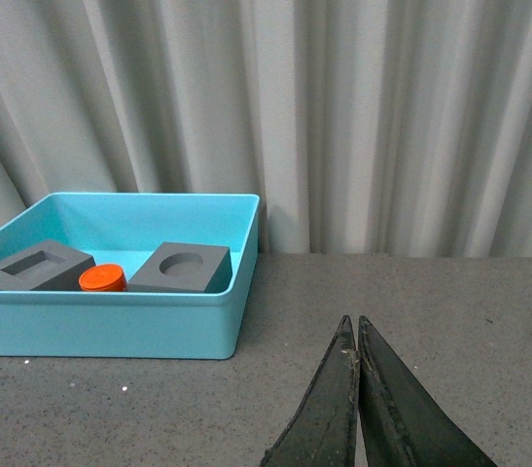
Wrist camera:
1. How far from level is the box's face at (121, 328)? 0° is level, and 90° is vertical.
83°.
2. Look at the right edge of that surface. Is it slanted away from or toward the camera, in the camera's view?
Toward the camera.
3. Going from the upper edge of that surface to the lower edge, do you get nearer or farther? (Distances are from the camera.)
Farther.
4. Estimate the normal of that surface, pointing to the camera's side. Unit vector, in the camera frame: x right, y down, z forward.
x=-0.11, y=0.59, z=-0.80
